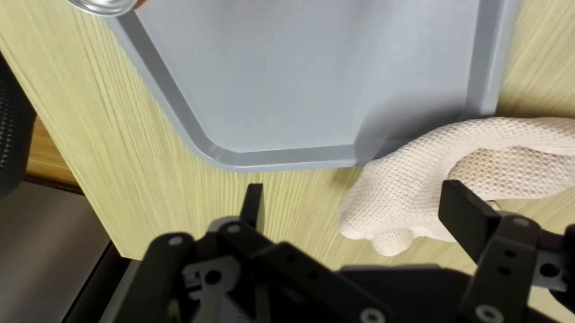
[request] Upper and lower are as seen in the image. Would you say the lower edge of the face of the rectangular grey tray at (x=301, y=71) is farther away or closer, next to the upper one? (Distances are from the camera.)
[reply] Farther away
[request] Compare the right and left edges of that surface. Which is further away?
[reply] Left
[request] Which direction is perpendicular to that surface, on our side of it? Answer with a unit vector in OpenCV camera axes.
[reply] x=-0.16, y=0.72, z=-0.67
